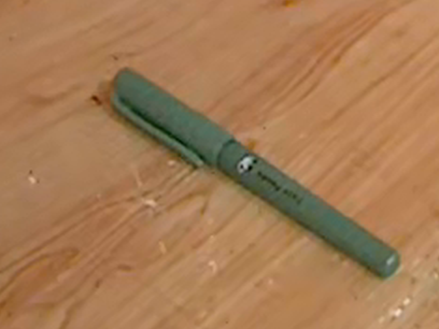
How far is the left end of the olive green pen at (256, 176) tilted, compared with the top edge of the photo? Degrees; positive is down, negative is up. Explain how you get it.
Ends: left (111, 82); right (397, 268)
Result: -33
